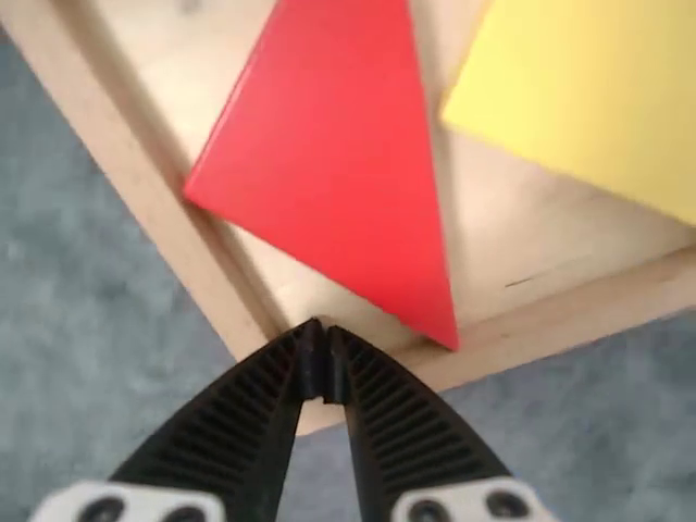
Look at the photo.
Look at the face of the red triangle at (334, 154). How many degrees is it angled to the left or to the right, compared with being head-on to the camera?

0 degrees

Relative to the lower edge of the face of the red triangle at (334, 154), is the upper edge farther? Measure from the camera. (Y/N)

N

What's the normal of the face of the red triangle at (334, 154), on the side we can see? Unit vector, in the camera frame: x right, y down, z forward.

(0.02, 0.43, -0.90)

